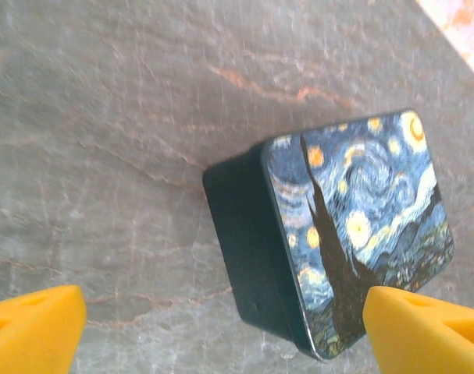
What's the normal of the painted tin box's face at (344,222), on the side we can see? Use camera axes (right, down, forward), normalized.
[0.54, -0.13, -0.83]
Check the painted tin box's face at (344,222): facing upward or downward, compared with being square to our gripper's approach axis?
upward
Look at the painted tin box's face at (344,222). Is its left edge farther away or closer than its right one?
closer
